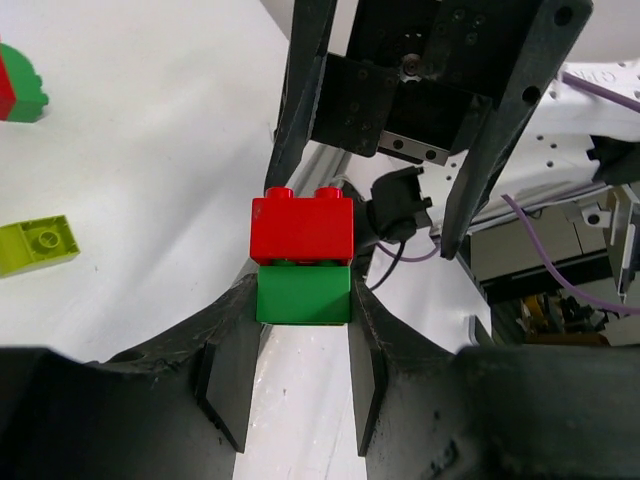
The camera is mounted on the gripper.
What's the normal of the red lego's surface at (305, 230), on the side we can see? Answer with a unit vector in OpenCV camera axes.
x=0.03, y=-0.18, z=-0.98

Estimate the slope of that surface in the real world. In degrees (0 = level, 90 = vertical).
49°.

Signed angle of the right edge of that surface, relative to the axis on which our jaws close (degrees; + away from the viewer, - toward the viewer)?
2

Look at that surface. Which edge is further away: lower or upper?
Upper.

